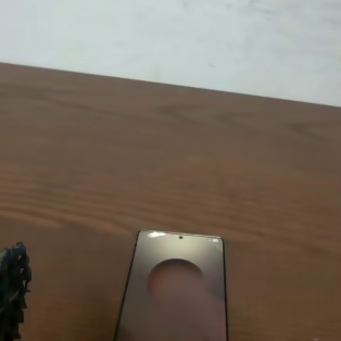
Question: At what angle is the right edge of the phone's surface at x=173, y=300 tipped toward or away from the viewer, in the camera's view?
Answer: away from the viewer by 5°

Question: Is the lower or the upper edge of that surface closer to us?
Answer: the lower edge

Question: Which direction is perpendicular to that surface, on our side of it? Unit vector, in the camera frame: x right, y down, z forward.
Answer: [0.07, -0.78, -0.62]

